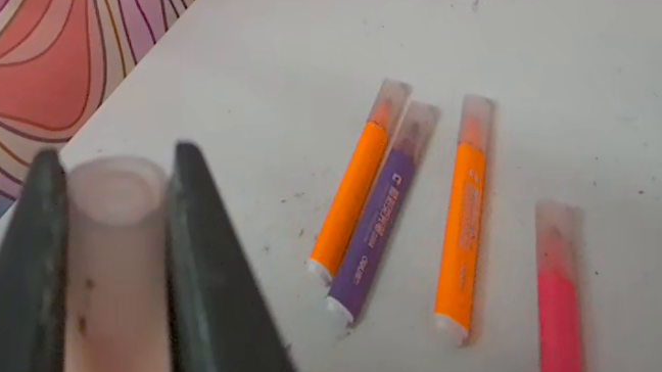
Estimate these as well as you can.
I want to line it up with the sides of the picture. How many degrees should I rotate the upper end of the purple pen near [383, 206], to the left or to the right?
turn it 22 deg left
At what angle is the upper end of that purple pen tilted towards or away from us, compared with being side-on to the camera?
29 deg away
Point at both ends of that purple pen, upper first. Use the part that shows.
[425, 101] and [338, 319]
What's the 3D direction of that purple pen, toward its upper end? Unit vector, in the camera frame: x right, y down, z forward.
[0.45, -0.77, 0.46]
